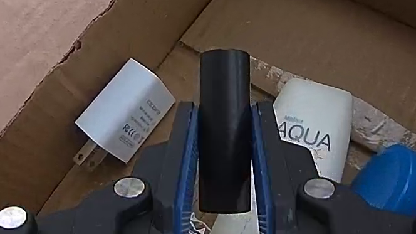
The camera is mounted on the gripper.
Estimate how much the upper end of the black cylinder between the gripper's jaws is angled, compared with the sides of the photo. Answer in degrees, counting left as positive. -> 1
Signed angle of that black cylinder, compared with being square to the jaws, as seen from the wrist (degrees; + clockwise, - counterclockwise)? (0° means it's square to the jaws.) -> -1
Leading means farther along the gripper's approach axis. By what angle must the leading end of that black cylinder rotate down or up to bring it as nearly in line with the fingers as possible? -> turn it down by 57 deg
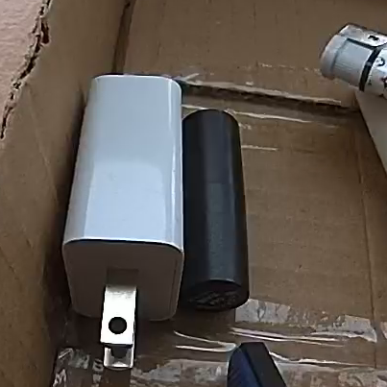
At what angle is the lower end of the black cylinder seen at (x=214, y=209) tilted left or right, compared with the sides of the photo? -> right by 2 deg
